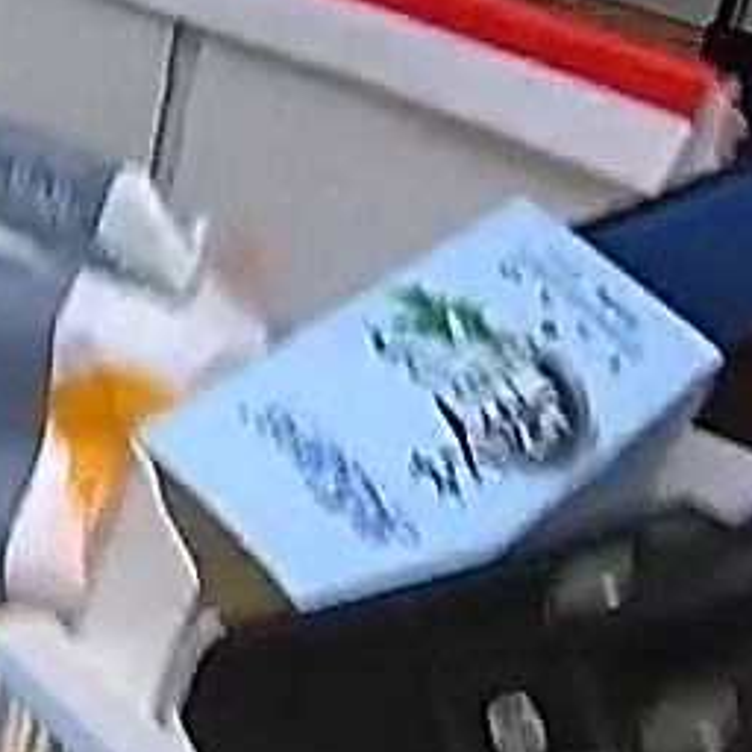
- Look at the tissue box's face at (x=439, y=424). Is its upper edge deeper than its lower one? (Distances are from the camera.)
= yep
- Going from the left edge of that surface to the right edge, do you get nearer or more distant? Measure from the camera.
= more distant
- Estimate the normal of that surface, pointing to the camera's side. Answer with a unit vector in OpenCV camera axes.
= [0.34, -0.70, -0.63]
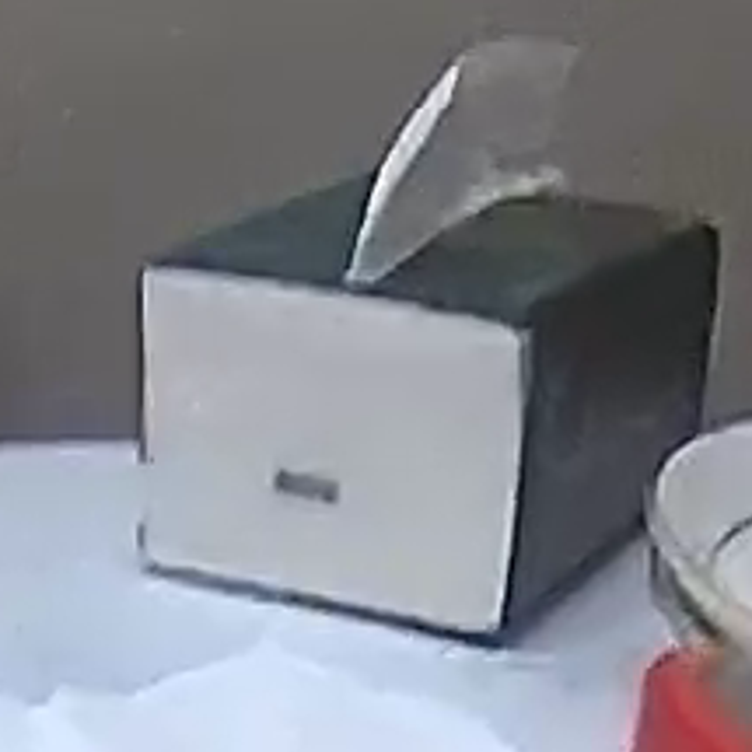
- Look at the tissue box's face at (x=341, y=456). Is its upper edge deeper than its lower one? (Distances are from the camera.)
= nope
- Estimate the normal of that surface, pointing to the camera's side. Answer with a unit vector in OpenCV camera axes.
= [-0.37, 0.23, -0.90]
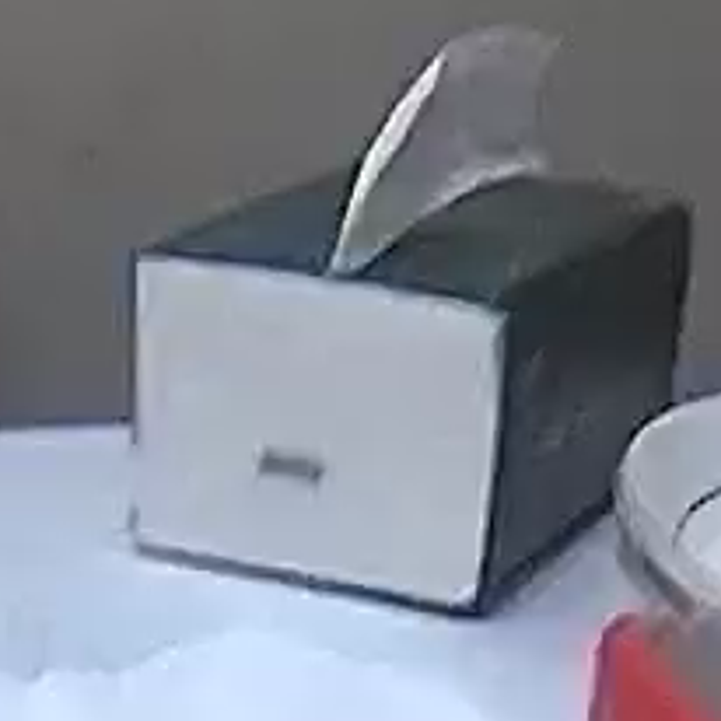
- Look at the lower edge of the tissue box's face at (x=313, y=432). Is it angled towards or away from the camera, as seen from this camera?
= away
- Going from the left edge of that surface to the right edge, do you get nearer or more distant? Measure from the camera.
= nearer
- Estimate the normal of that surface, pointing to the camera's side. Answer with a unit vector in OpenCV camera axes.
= [-0.37, 0.24, -0.90]
